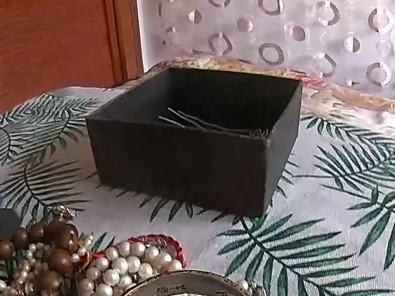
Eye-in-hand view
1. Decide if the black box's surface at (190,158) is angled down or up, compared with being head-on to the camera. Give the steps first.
Normal (right, down, forward): (-0.40, 0.46, -0.79)
Result: down
